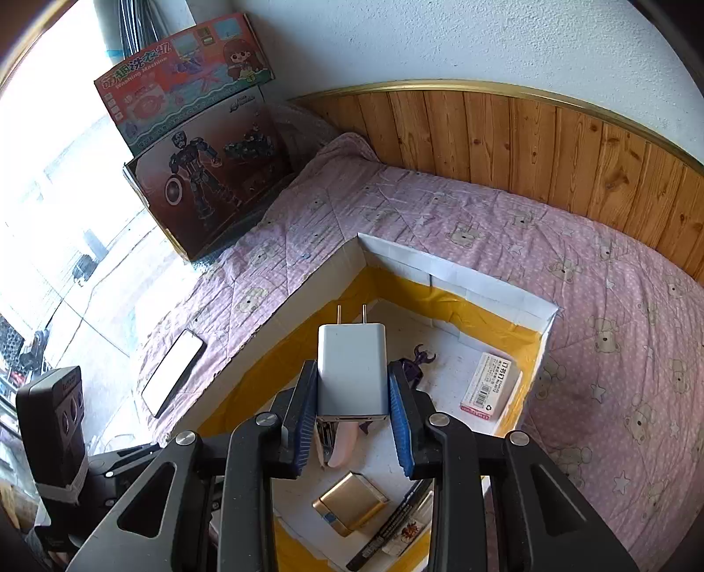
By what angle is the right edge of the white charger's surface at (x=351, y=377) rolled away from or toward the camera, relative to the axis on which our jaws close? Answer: 3° toward.
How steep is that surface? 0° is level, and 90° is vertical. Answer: 16°.
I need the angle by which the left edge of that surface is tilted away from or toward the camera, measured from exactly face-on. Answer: 3° away.
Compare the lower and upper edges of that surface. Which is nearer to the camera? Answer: Lower.
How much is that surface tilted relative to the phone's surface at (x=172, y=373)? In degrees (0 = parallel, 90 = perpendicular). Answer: 16°.
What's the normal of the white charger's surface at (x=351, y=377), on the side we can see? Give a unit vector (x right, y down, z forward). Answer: (-0.04, -0.52, -0.85)
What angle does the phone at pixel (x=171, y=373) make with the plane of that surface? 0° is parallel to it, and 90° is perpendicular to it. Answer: 4°.
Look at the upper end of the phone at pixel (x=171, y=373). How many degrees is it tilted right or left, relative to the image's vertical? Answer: 33° right.
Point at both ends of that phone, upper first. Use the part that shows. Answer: (x=197, y=335) and (x=147, y=411)
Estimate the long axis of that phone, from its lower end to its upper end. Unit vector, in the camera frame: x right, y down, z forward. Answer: (0.46, -0.73, 0.51)
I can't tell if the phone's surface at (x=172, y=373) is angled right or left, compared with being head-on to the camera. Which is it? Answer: Left.
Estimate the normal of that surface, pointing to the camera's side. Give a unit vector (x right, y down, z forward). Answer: (-0.25, -0.66, -0.71)
